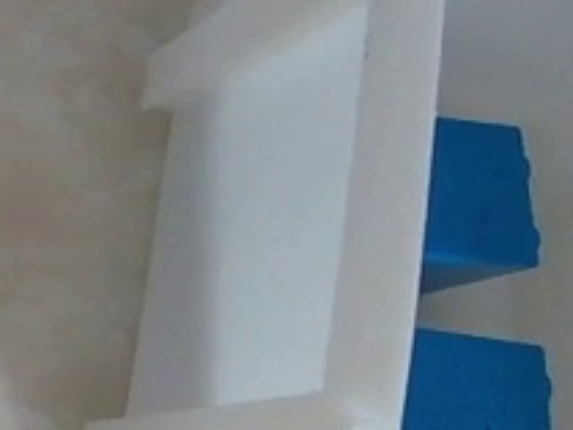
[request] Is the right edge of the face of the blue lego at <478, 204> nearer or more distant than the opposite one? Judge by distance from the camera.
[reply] more distant
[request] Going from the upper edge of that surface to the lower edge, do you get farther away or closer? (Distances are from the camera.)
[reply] closer
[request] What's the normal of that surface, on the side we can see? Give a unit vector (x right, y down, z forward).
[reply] x=0.61, y=-0.24, z=-0.75
